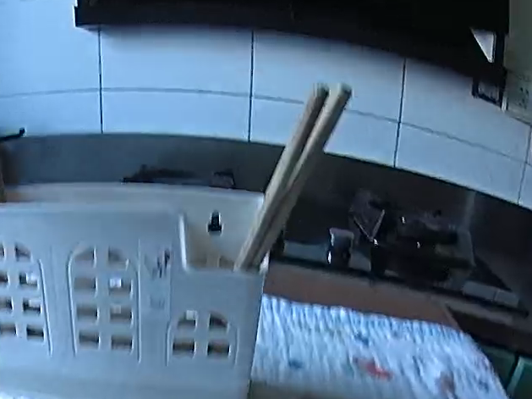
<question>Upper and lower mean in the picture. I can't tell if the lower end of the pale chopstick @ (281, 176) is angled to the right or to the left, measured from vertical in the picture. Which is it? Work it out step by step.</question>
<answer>Ends: lower (239, 269); upper (322, 84)
Result: To the left</answer>
